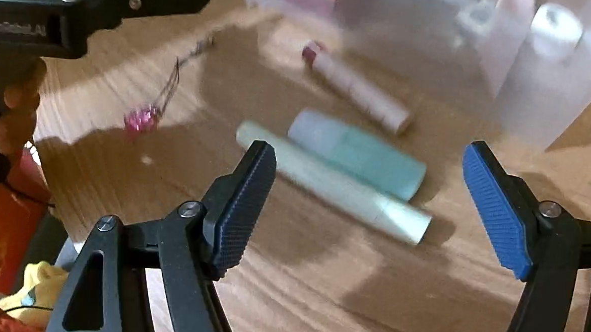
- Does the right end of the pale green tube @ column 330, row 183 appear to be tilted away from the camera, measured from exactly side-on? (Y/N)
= N
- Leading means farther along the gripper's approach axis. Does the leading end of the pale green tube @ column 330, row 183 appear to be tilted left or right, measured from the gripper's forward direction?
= Left
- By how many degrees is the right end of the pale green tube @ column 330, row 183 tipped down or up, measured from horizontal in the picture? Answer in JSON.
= {"direction": "down", "degrees": 33}
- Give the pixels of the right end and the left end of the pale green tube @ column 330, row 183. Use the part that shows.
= column 422, row 237 and column 242, row 121
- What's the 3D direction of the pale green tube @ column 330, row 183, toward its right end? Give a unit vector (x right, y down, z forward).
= [0.75, 0.52, -0.41]
